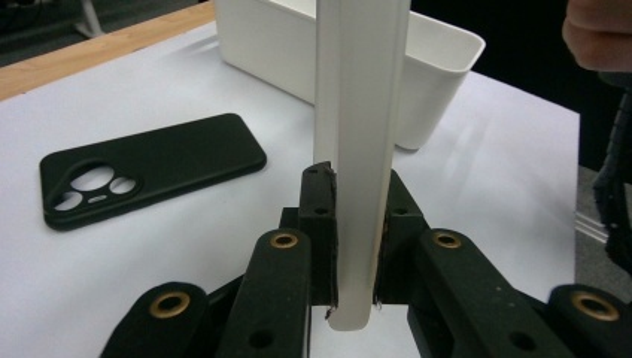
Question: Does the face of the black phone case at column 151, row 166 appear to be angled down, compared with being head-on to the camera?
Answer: no

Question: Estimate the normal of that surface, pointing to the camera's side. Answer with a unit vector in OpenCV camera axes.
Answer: (0.14, -0.67, -0.73)

